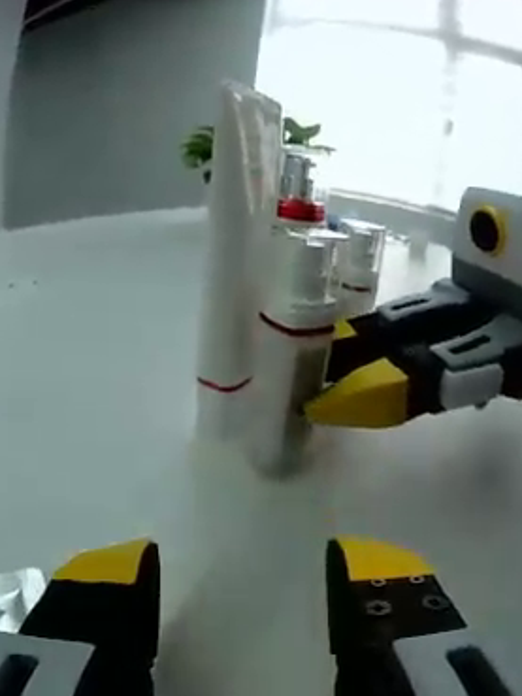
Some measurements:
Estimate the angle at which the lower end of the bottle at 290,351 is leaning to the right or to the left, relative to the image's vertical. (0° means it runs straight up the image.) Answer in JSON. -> {"direction": "left", "degrees": 9}
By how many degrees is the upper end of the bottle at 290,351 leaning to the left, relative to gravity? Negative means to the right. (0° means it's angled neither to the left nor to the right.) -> 0
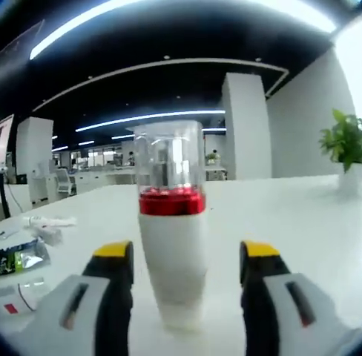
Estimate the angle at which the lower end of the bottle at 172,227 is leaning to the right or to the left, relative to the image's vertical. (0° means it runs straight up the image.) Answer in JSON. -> {"direction": "right", "degrees": 4}
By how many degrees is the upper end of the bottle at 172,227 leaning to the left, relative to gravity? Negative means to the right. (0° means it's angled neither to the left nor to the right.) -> 0
